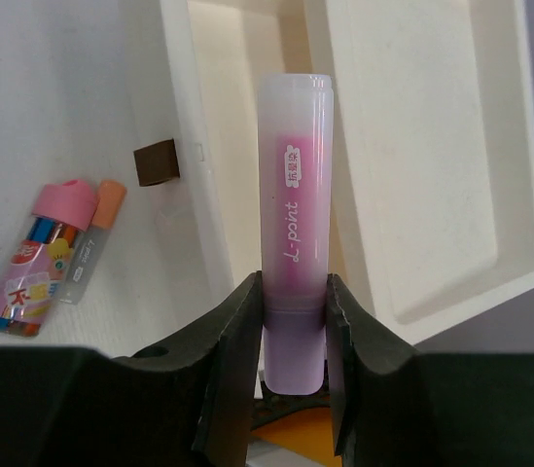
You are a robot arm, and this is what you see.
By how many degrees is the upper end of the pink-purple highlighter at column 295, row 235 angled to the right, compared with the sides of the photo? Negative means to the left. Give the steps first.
Ends: upper column 292, row 74; lower column 299, row 394
Result: -1
